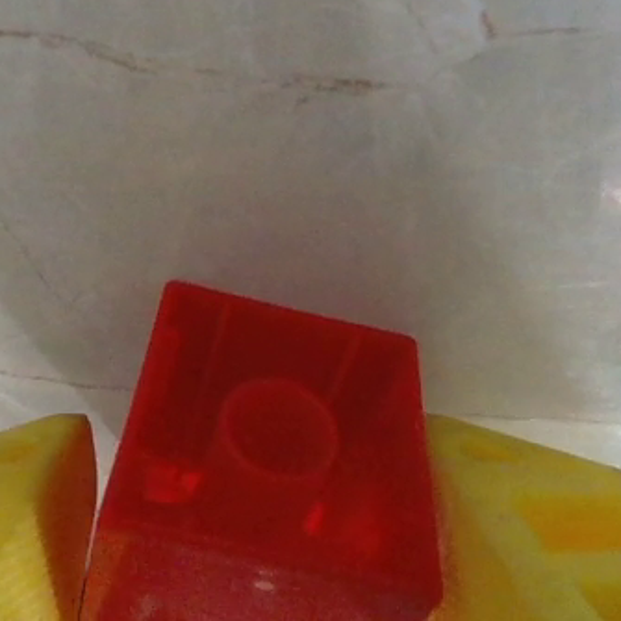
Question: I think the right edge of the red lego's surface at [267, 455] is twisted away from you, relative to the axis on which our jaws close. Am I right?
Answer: yes

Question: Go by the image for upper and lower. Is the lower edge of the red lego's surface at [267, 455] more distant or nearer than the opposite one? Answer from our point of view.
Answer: nearer

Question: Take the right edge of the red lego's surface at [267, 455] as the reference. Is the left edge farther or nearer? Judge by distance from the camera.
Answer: nearer

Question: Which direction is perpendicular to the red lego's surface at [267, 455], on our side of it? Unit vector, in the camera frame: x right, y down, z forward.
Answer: x=0.22, y=-0.52, z=-0.82

